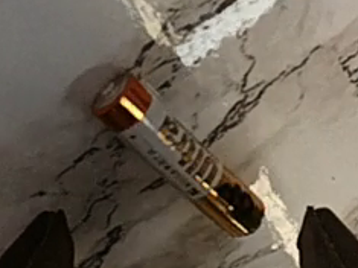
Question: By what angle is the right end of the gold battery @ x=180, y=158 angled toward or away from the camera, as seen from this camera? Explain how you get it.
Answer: Ends: right x=256, y=229; left x=107, y=84
Axis, left to right (right, down, forward): [0.62, 0.64, 0.46]
Result: away from the camera by 31°

